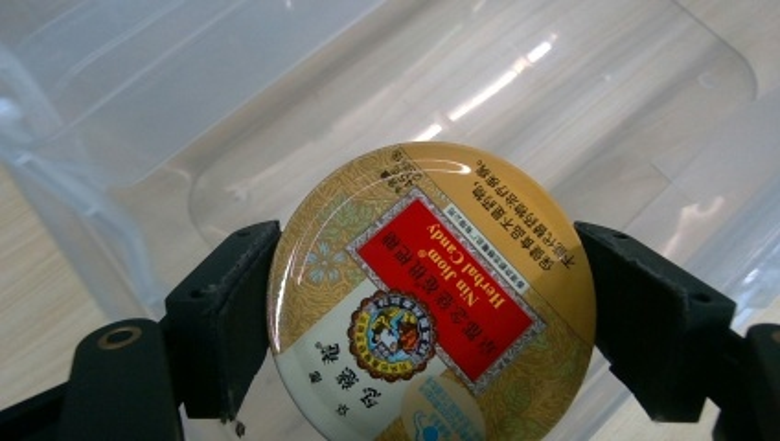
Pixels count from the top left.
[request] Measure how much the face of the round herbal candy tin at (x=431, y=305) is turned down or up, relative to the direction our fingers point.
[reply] 26° up
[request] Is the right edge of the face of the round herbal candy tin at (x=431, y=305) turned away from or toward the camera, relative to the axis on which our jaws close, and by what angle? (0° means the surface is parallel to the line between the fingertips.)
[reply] 1° away from the camera
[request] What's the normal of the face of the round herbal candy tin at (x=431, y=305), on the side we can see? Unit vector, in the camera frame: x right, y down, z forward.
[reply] x=0.02, y=-0.14, z=-0.99
